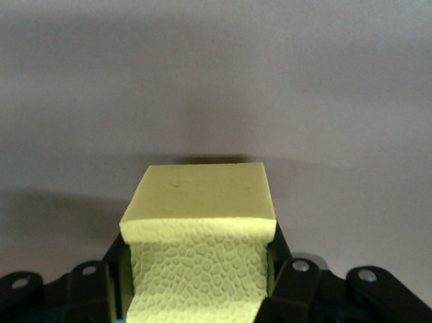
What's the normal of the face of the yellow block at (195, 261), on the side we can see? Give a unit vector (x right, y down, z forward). (-0.02, 0.17, -0.98)
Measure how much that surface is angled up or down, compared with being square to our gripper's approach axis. Up by 6 degrees.
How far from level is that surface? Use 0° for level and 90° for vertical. 15 degrees.
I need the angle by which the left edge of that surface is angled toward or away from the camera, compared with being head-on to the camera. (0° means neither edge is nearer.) Away by 5 degrees.
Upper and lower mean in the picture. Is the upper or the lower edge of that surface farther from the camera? Lower.
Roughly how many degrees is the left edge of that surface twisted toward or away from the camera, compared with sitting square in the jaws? 0 degrees.
